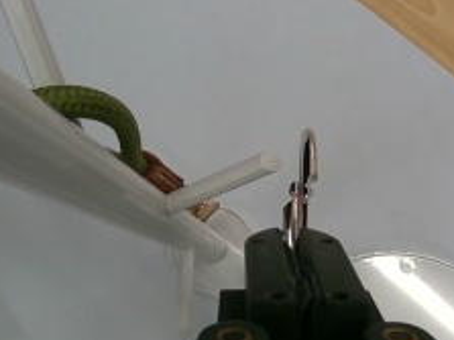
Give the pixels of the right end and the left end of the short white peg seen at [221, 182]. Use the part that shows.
[279, 158] and [164, 207]
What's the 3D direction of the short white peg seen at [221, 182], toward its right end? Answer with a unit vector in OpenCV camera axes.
[0.72, -0.32, -0.62]
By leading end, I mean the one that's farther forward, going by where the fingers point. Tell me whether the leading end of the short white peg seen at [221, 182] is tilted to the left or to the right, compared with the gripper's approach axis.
left
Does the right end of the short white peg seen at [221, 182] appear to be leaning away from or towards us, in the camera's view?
towards
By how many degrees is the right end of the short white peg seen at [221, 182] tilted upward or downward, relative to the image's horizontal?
up by 23 degrees
